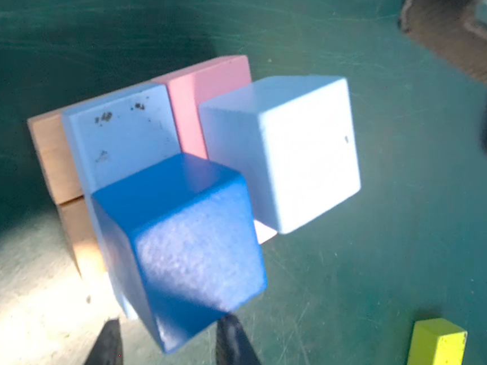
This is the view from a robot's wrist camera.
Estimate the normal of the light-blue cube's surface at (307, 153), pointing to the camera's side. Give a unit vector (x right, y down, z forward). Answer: [0.57, 0.24, -0.79]
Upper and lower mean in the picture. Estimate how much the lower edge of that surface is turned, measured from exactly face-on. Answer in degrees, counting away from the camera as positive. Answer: 14
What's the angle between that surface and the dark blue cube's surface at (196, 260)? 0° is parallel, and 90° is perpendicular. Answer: 4°
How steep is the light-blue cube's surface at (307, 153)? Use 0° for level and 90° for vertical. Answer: 2°
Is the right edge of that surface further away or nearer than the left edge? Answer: further away
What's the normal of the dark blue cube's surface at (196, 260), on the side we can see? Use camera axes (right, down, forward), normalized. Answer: [0.58, 0.18, -0.79]
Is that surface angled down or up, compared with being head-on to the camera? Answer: down
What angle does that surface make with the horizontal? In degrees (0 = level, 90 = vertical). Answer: 4°
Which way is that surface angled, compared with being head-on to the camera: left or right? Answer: right
